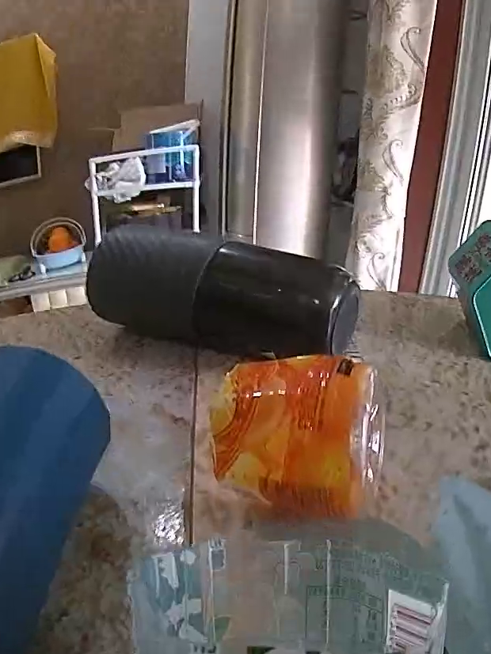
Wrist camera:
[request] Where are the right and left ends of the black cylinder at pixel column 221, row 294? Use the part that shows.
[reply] column 356, row 326 and column 85, row 273
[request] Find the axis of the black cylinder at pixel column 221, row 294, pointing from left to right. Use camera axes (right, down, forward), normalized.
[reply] (0.91, 0.23, -0.36)
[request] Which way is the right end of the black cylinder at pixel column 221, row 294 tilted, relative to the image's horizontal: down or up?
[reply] Down
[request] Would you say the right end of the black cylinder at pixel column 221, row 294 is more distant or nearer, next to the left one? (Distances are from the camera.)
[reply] Nearer
